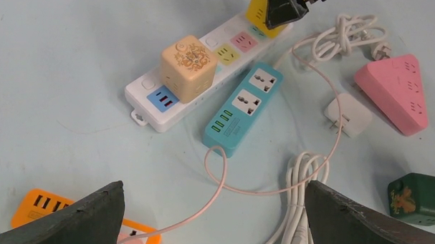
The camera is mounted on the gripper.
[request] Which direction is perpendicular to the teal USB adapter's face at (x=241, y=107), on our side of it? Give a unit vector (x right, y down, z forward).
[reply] (0.15, -0.50, -0.86)
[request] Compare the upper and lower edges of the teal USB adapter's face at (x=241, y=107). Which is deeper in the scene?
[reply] Upper.
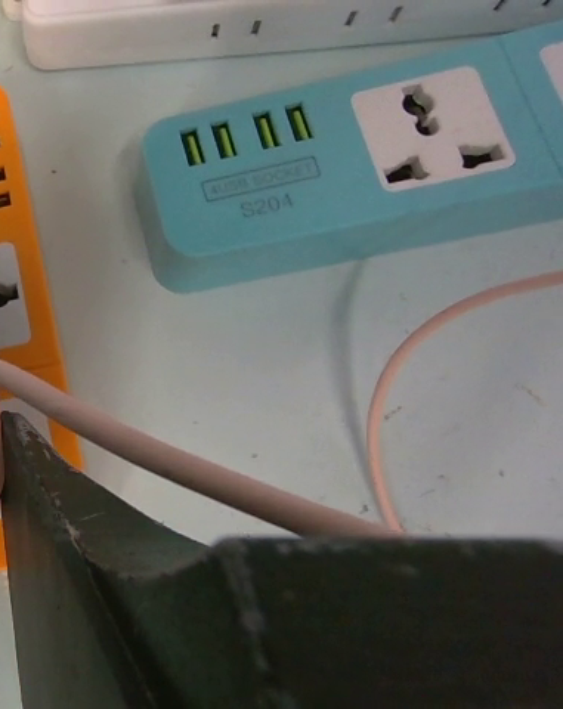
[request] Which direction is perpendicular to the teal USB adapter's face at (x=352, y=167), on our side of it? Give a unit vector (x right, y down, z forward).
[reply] (0.25, -0.24, -0.94)
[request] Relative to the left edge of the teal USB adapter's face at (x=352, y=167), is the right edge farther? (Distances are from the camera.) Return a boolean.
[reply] True
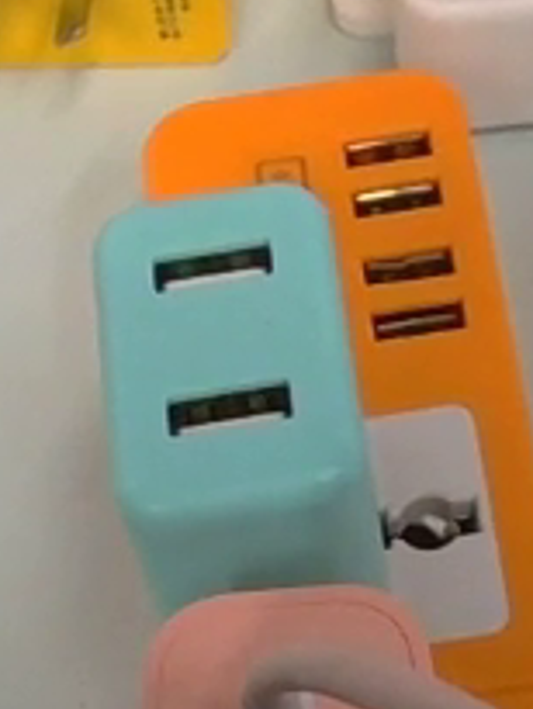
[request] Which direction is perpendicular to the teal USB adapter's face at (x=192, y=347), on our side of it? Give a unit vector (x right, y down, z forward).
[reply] (-0.12, -0.57, -0.81)
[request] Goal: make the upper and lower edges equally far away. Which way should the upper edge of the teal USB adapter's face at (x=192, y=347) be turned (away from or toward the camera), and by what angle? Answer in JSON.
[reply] {"turn": "toward", "degrees": 35}
